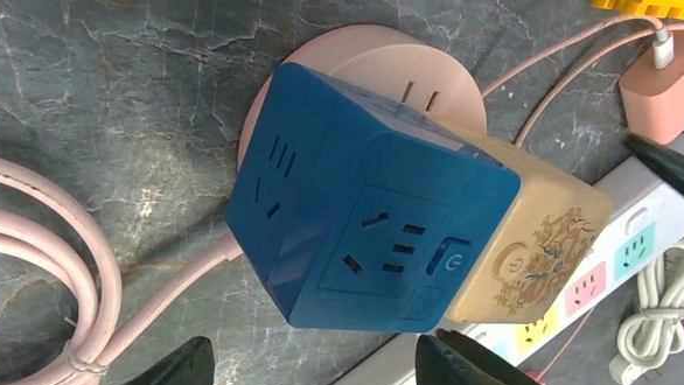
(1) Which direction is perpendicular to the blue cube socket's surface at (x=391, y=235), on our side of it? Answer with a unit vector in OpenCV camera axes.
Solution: [0.45, 0.42, -0.79]
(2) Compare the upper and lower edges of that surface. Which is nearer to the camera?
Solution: The upper edge
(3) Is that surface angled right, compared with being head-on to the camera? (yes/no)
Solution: Yes
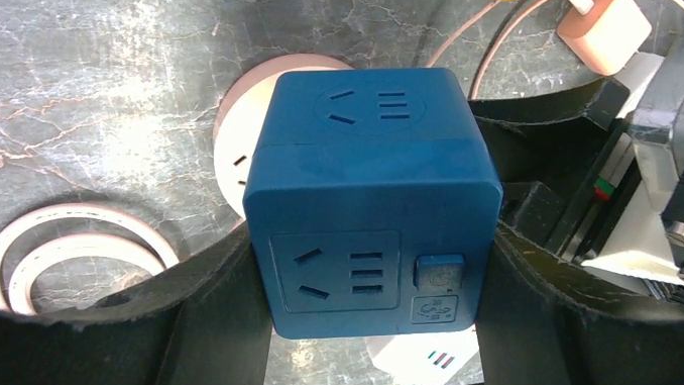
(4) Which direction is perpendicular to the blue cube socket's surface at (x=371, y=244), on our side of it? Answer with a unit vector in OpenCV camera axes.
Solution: [0.01, 0.64, -0.77]
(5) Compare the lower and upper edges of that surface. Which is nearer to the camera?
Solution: The upper edge
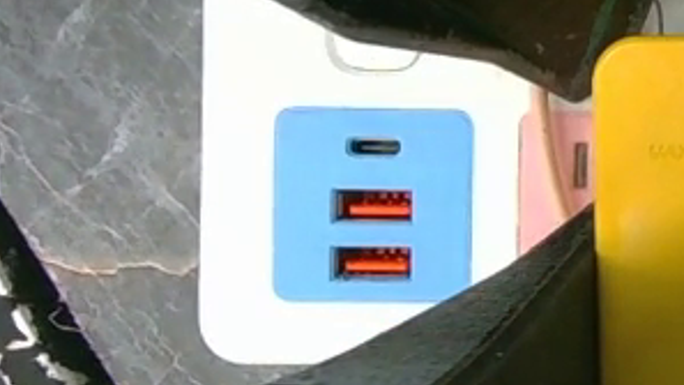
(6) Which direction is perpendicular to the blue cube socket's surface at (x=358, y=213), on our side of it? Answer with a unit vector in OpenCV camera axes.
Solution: [-0.40, 0.09, -0.91]
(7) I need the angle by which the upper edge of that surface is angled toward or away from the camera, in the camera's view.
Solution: 7 deg toward the camera
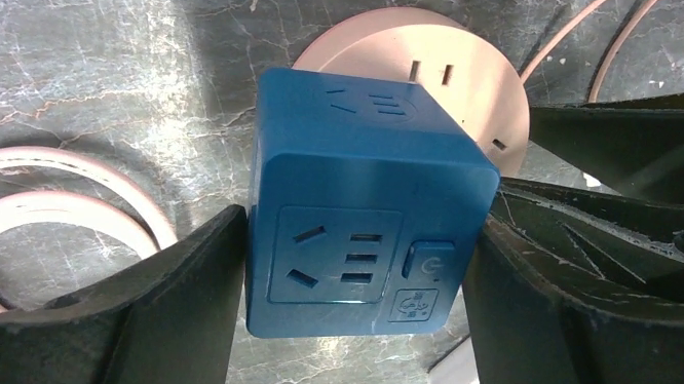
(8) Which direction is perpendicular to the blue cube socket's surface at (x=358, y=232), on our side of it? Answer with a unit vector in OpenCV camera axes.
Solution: [0.14, 0.53, -0.83]
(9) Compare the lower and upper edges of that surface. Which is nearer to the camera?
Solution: The upper edge
